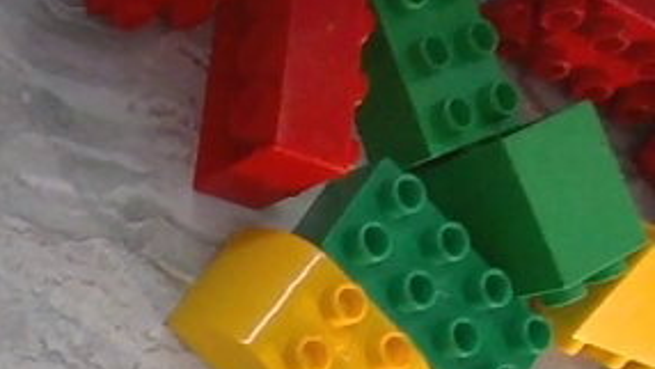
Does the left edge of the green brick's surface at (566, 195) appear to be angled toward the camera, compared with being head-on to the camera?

yep

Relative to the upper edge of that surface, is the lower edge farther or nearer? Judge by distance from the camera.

nearer

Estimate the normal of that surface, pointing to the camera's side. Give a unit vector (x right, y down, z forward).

x=0.62, y=-0.27, z=-0.73

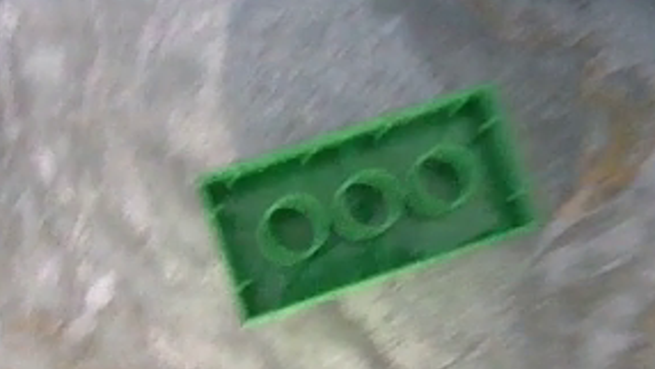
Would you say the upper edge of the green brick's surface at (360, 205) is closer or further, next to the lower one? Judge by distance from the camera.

further

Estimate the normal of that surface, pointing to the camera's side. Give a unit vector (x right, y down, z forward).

x=-0.02, y=-0.16, z=-0.99

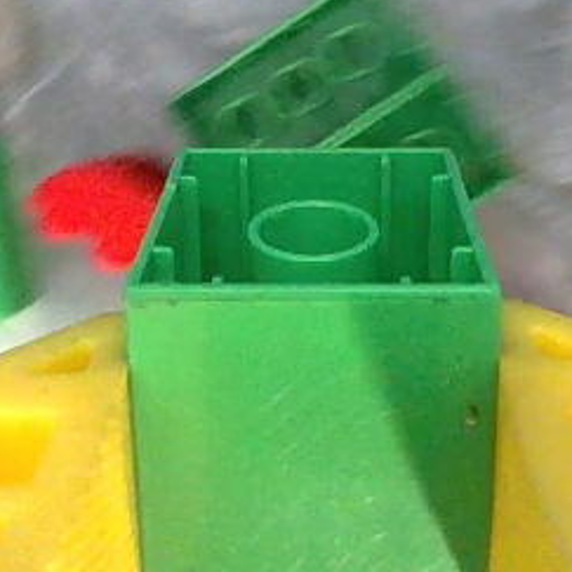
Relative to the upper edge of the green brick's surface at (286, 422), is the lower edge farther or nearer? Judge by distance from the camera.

farther

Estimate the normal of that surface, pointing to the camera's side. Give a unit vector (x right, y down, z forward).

x=-0.01, y=0.41, z=-0.91

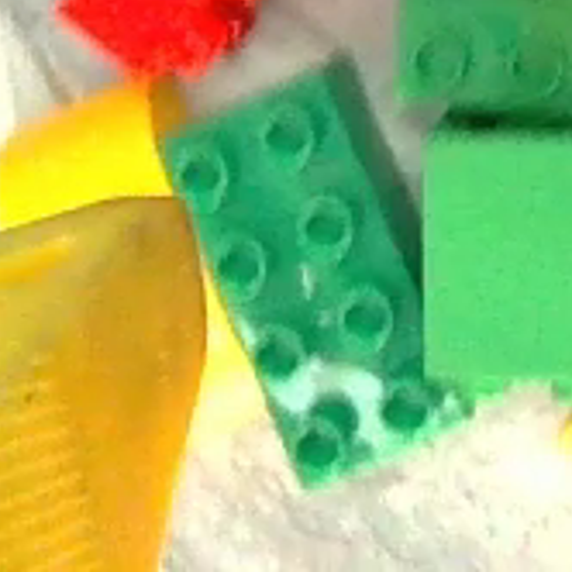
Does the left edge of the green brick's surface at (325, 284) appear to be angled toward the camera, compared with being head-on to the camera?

nope

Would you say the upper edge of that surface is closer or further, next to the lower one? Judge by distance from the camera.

closer

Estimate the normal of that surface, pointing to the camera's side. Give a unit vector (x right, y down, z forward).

x=-0.30, y=0.28, z=-0.91

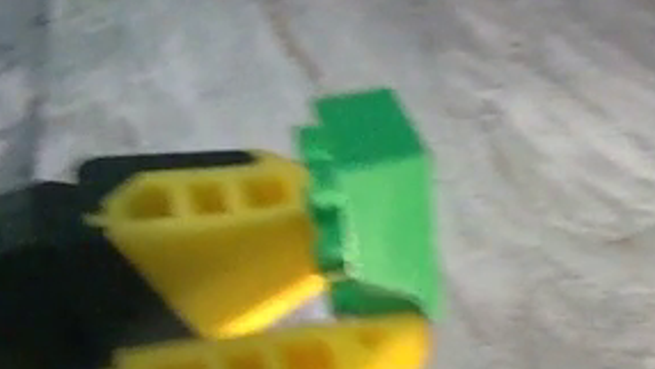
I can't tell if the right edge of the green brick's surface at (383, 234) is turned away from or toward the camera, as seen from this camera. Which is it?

away

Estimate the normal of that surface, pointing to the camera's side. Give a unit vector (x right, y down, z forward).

x=0.15, y=0.48, z=-0.87

